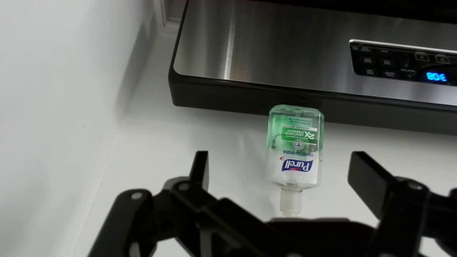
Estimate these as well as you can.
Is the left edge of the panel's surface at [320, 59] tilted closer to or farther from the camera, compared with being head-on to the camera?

Closer

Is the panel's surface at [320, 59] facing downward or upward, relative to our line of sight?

Up

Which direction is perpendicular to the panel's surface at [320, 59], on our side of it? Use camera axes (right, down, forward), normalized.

[0.08, -0.46, -0.89]

